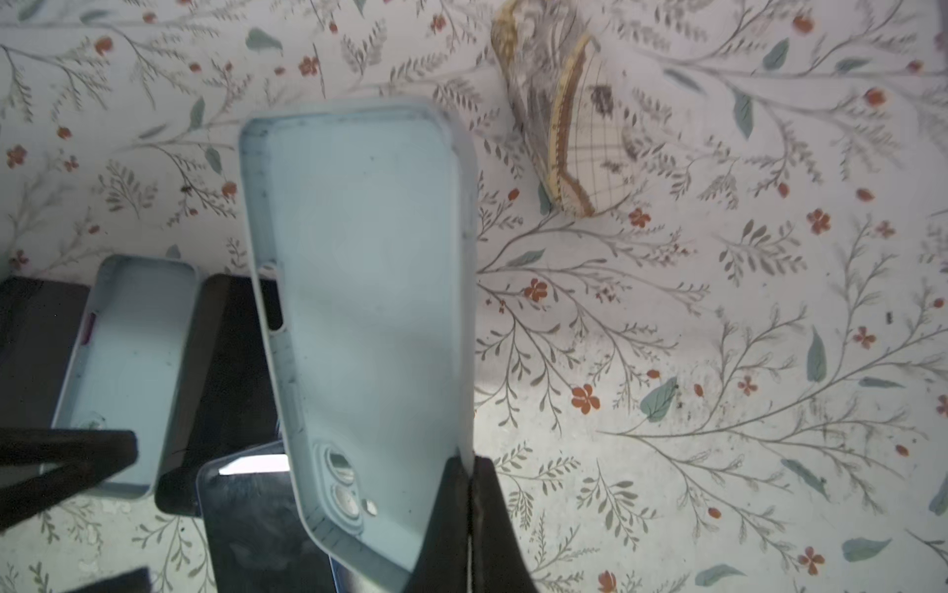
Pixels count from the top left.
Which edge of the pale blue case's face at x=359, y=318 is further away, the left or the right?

Left

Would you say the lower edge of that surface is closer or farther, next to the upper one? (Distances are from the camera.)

Farther

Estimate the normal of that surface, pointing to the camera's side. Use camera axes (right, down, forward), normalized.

[-0.34, 0.27, -0.90]

